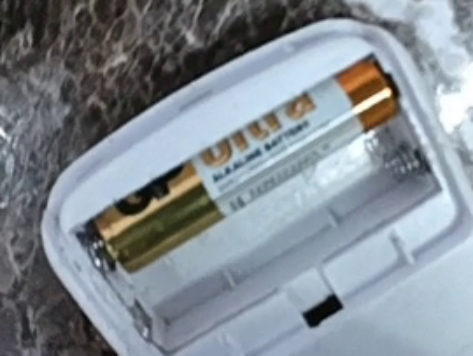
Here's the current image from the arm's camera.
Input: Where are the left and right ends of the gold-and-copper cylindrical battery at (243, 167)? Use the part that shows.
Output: (96, 258) and (391, 79)
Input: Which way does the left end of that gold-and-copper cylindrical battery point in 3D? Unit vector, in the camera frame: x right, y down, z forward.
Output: x=-0.85, y=0.51, z=0.12
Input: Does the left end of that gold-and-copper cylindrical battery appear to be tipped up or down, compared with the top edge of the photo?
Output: Down
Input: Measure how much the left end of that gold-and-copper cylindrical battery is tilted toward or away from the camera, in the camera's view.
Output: 6° away
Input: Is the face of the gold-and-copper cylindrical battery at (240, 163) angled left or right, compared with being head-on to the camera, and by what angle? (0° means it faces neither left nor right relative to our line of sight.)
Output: 0°
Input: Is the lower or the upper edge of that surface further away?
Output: Lower
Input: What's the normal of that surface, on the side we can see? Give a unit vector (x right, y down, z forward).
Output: x=-0.01, y=0.21, z=-0.98
